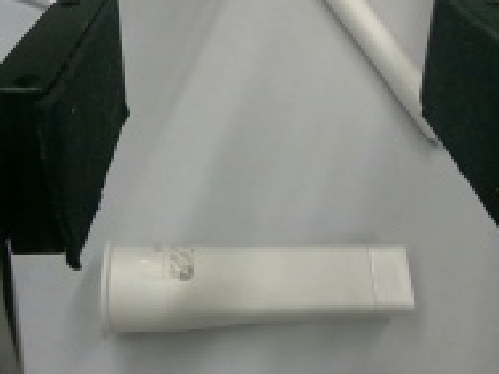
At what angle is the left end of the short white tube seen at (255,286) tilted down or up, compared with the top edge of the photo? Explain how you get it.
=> Ends: left (101,290); right (410,281)
Result: down by 2°
